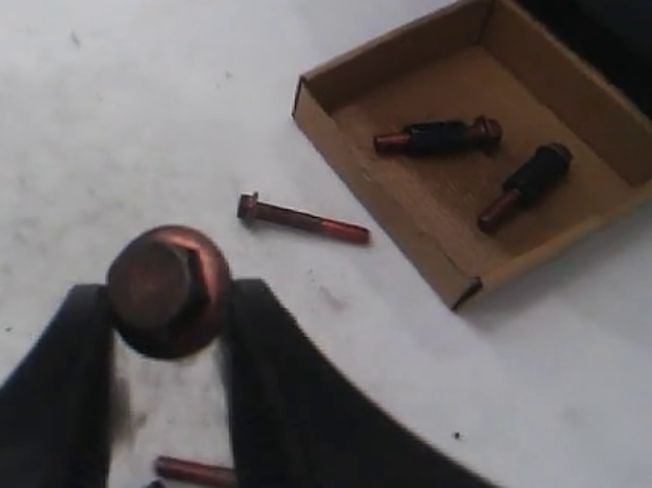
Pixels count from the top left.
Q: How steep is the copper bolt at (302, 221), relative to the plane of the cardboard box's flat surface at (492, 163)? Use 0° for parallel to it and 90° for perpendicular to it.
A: 4°.
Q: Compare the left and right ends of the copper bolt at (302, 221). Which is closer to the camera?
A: The left end.
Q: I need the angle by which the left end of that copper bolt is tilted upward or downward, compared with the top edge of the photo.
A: 13° upward.
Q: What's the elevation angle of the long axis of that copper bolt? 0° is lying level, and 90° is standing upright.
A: 4°.
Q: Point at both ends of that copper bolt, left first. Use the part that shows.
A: (238, 206) and (369, 237)
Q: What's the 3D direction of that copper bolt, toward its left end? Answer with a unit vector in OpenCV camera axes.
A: x=-0.96, y=-0.21, z=-0.18
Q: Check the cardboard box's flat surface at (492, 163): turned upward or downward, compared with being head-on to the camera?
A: Upward.
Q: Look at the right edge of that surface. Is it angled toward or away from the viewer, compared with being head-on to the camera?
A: Away from the viewer.
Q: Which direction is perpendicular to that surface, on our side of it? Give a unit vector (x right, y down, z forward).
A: x=0.19, y=-0.44, z=-0.88
